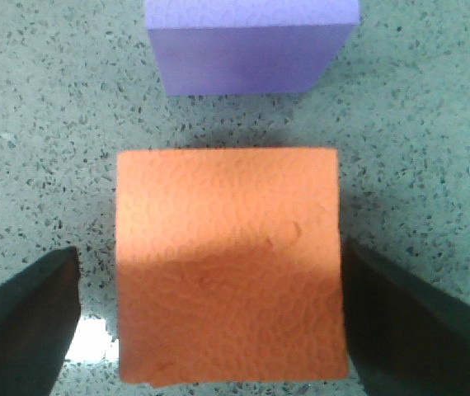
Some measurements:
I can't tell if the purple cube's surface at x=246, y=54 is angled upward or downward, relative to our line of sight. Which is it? down
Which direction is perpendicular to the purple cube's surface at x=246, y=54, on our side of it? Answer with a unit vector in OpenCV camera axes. x=0.02, y=1.00, z=-0.07
